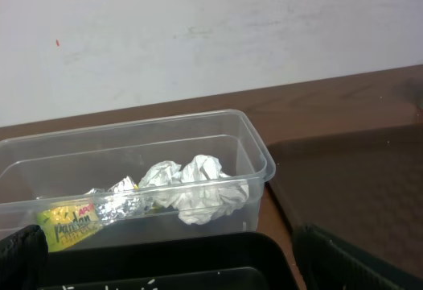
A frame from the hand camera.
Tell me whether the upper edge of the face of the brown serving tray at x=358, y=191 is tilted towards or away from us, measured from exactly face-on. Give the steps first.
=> Normal (right, down, forward): [-0.05, -0.83, -0.55]
Result: Away
